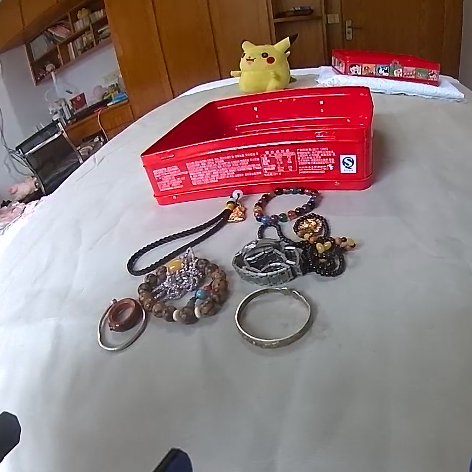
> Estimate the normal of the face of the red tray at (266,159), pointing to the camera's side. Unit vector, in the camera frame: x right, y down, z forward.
x=-0.27, y=0.58, z=-0.77
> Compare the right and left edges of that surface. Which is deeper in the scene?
the left edge
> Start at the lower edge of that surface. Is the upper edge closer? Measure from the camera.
yes
